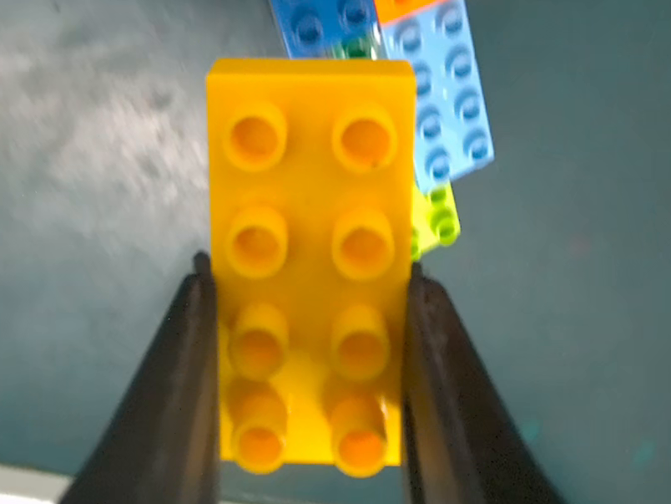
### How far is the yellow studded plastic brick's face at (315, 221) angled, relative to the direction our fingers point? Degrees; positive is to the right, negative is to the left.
0

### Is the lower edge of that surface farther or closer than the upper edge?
farther

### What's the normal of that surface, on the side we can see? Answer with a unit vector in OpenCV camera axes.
[0.02, 0.49, -0.87]

